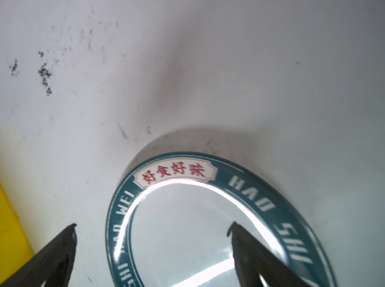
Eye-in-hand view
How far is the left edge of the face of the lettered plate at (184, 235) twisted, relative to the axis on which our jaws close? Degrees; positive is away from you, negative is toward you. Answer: 26
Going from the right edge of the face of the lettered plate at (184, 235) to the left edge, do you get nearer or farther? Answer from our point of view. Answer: Farther
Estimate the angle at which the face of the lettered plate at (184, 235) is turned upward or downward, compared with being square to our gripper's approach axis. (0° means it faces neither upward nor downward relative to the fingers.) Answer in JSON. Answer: {"direction": "up", "degrees": 24}
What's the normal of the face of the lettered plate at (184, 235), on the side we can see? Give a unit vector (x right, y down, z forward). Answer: (-0.22, 0.06, -0.97)
